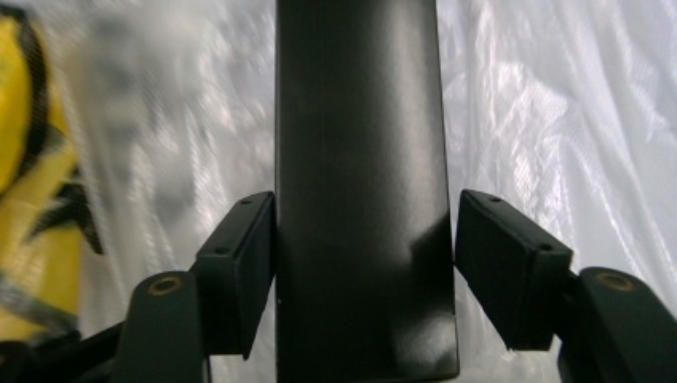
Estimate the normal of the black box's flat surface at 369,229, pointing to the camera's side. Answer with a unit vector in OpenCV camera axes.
[0.04, -0.20, -0.98]
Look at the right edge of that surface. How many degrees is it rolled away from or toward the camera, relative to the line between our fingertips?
2° away.
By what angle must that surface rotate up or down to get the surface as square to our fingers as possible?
Turn it 29° down.
